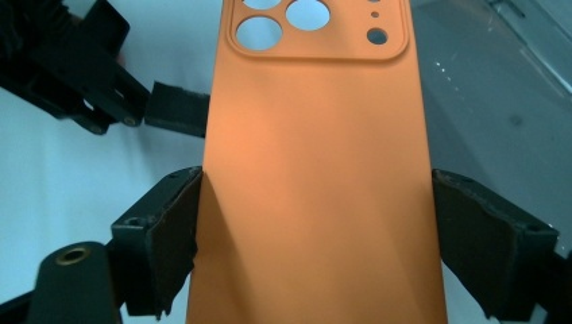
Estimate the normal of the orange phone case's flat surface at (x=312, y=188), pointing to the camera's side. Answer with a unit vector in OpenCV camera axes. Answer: x=-0.02, y=-0.25, z=-0.97
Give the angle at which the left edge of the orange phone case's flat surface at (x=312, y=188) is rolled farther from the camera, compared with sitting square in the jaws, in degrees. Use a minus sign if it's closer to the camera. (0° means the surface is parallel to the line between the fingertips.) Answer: 1
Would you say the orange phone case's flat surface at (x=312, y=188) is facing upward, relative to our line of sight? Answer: Yes.
